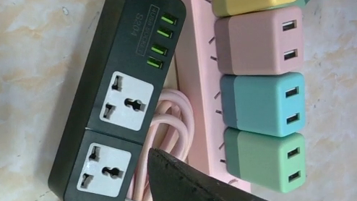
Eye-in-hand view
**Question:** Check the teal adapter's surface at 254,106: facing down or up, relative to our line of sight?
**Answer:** down

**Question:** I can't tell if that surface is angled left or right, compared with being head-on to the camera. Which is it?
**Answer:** left

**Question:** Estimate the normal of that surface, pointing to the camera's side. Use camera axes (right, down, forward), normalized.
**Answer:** (-0.74, 0.24, -0.63)

